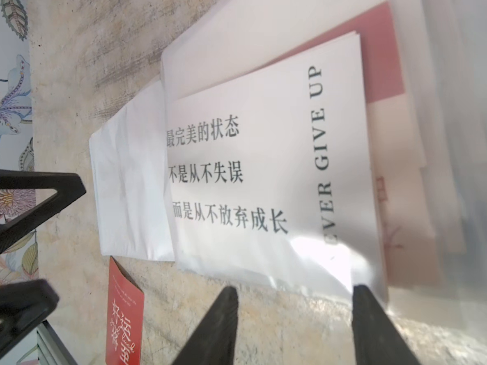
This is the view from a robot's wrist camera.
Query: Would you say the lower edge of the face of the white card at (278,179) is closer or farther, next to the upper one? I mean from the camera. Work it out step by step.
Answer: Normal (right, down, forward): (-0.75, 0.15, -0.65)
Result: farther
